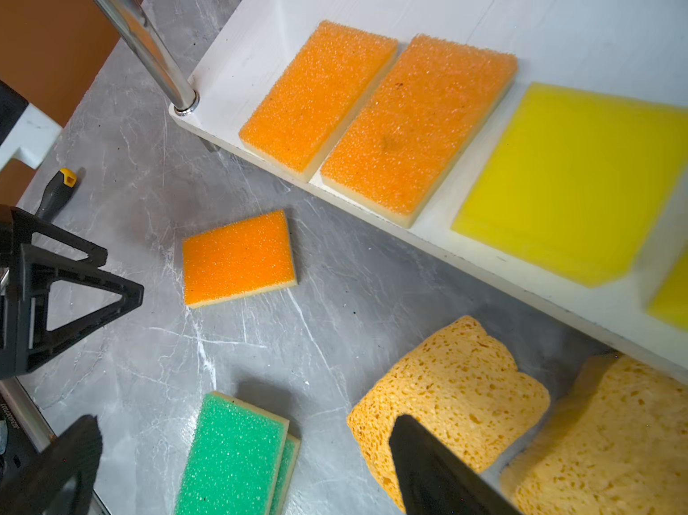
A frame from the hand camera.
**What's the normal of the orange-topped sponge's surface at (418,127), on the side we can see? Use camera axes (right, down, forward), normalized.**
x=-0.10, y=-0.30, z=-0.95

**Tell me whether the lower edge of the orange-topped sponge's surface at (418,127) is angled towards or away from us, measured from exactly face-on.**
towards us

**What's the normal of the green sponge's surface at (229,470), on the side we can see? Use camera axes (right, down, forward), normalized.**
x=-0.06, y=-0.31, z=-0.95

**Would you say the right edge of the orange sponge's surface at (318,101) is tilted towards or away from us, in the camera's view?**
towards us

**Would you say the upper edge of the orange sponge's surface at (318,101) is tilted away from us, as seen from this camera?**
yes

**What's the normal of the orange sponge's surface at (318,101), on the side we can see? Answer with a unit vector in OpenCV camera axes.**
x=-0.09, y=-0.30, z=-0.95

